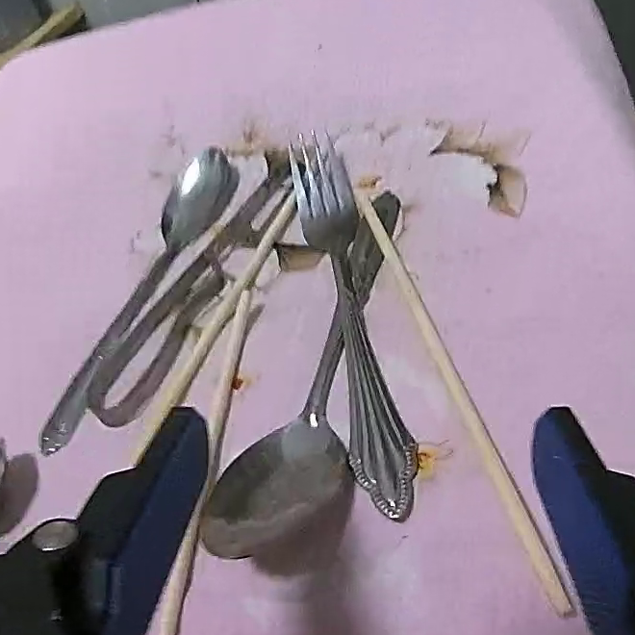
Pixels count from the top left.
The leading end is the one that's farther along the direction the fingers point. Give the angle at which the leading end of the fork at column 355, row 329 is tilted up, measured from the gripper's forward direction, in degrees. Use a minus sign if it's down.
26
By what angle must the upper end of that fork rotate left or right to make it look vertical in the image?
Turn it 12° right
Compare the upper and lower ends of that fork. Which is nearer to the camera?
The lower end
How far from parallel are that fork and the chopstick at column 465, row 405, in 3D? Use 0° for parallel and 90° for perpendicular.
7°
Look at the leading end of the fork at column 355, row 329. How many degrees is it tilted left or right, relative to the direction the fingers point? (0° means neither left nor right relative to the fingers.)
10° left
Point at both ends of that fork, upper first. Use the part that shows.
column 315, row 135 and column 397, row 521
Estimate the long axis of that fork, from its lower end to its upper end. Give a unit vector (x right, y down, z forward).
[-0.11, -0.70, 0.70]
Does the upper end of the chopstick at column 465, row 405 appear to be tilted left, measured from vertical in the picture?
Yep
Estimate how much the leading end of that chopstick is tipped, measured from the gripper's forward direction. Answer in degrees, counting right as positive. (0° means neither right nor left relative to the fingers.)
-18
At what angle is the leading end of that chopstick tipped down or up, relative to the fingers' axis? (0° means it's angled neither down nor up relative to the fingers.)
26° up
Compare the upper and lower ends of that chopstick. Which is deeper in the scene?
The upper end
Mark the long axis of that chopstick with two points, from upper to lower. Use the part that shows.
column 358, row 193 and column 567, row 616
